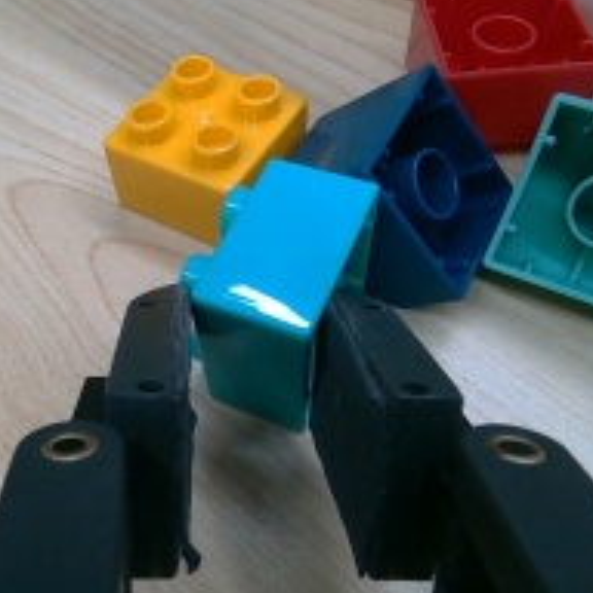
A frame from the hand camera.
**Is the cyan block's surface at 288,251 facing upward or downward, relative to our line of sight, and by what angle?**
29° upward

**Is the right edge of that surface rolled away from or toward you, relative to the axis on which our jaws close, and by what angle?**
8° toward me

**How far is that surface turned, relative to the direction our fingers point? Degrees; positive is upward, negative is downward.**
41

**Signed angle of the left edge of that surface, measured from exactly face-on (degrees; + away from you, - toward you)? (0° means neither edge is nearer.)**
1

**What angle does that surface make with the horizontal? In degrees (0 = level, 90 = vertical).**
10°

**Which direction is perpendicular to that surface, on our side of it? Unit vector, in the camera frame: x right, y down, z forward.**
[-0.01, -0.43, -0.90]

